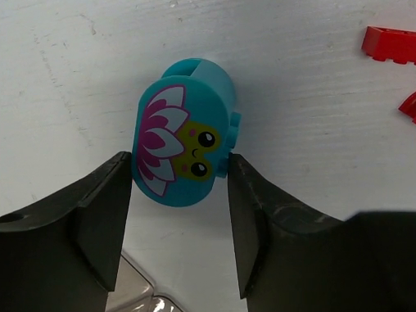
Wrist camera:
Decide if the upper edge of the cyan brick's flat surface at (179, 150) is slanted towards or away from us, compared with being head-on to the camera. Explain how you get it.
Normal (right, down, forward): [-0.10, 0.43, -0.90]
Result: towards us
